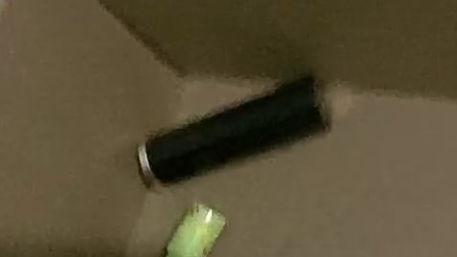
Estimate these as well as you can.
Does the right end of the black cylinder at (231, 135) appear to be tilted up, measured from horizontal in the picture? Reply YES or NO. YES
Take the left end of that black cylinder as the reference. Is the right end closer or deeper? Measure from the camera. closer
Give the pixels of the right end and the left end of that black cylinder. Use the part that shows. (322, 100) and (140, 168)
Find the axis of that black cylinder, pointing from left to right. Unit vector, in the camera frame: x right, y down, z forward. (0.92, -0.34, -0.18)
